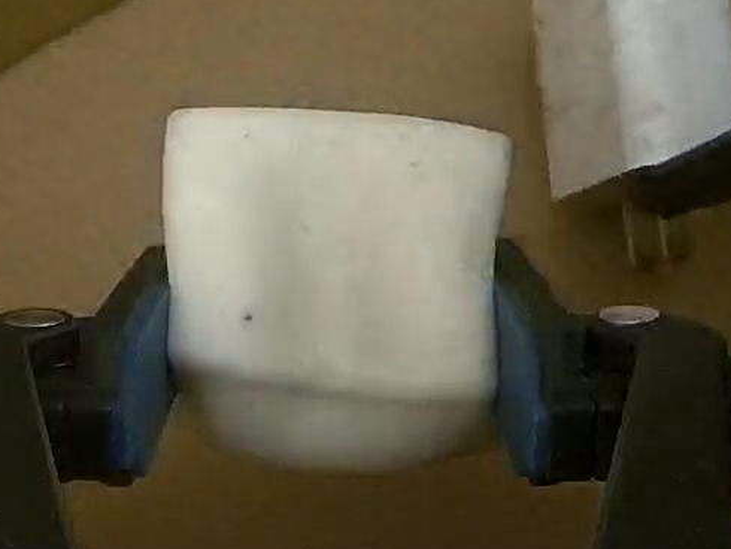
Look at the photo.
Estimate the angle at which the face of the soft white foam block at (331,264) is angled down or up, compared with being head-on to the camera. Up by 19 degrees
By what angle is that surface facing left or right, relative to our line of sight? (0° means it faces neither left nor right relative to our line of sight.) 0 degrees
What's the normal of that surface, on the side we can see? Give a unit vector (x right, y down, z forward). (0.03, -0.31, -0.95)
